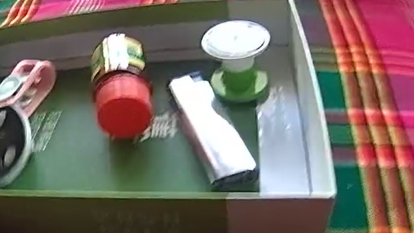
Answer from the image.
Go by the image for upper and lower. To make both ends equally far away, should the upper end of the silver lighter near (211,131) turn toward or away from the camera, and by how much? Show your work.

Ends: upper (180,74); lower (241,188)
Axis, lower to upper (right, down, forward): x=-0.34, y=-0.61, z=0.71
Result: Turn it 45° toward the camera

